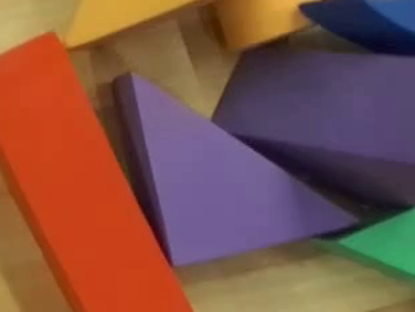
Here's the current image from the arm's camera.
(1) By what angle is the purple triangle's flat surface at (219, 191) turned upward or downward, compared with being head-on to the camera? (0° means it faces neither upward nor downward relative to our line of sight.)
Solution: 2° up
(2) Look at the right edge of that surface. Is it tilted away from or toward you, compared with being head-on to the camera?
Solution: away
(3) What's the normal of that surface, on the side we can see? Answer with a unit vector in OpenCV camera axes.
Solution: (0.28, -0.07, -0.96)
